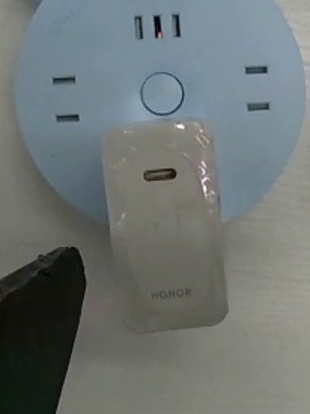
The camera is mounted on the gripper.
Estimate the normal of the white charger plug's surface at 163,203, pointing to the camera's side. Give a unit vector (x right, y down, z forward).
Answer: (-0.06, 0.14, -0.99)
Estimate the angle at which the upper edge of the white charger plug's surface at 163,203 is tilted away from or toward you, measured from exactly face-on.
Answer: 7 degrees toward me
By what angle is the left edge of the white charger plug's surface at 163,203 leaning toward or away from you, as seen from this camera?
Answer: 3 degrees away from me
